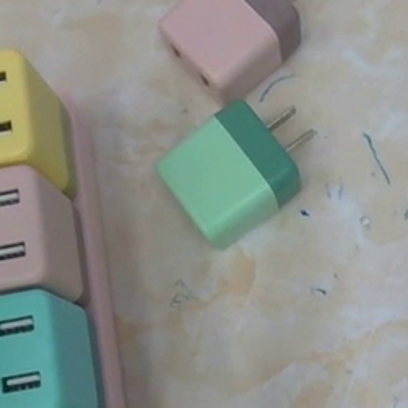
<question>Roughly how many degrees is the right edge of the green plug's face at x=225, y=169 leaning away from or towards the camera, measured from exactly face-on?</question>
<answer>10 deg towards.</answer>
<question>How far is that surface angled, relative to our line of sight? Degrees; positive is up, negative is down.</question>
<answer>22</answer>
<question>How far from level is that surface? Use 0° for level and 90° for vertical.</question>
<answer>2 deg.</answer>
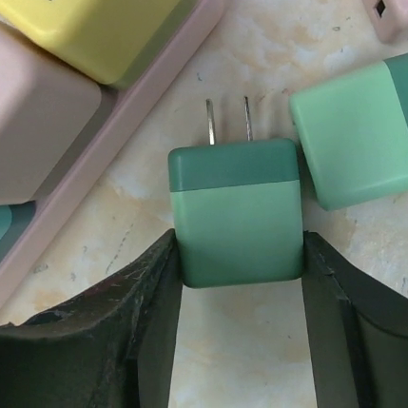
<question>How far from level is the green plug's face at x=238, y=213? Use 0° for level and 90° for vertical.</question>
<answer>4 deg.</answer>
